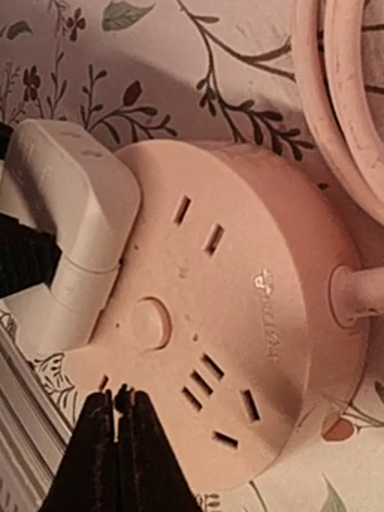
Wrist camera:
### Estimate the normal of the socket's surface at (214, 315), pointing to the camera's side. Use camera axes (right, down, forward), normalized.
(-0.69, 0.09, -0.71)

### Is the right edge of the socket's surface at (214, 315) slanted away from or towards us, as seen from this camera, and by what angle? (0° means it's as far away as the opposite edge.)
Towards by 42 degrees

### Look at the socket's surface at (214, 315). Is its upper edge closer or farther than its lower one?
Closer

